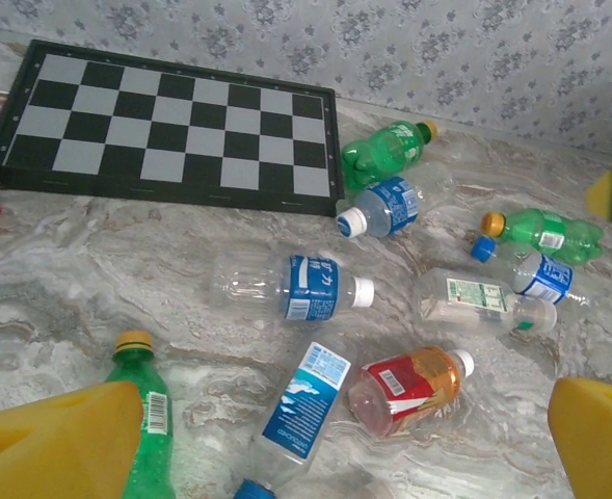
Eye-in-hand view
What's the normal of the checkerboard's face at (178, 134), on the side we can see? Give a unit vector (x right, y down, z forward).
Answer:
x=0.20, y=-0.46, z=-0.86
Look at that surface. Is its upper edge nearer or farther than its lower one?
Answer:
farther
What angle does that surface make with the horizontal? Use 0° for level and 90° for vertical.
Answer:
0°
